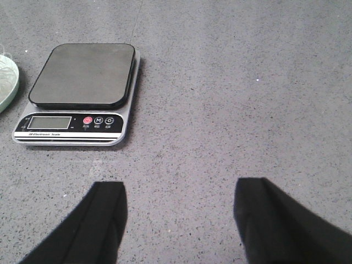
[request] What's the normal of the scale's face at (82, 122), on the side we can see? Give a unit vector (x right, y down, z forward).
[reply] (-0.04, -0.53, -0.84)
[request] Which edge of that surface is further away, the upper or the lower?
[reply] Upper
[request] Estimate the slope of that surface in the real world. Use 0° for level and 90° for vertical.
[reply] 7°
